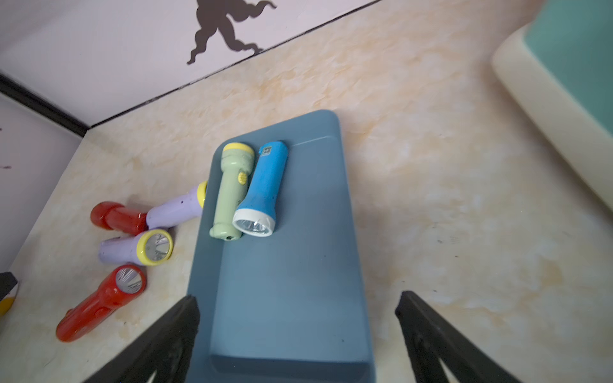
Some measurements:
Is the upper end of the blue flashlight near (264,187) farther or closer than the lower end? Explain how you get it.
Ends: upper (277,140); lower (250,235)
Axis, lower to upper (right, down, forward): [0.15, -0.85, 0.51]
Result: Farther

